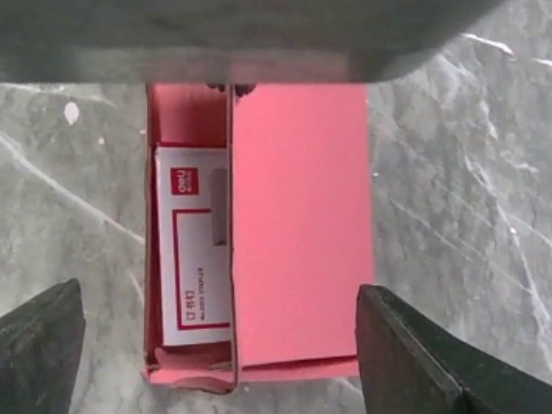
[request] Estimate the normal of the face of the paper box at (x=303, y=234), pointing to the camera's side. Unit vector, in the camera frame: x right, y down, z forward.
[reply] x=0.50, y=-0.15, z=-0.85
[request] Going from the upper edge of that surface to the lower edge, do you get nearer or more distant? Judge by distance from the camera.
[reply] Nearer.
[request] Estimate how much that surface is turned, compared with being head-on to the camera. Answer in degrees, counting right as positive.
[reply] 33
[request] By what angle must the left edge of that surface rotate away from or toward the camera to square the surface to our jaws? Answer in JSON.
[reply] {"turn": "away", "degrees": 28}
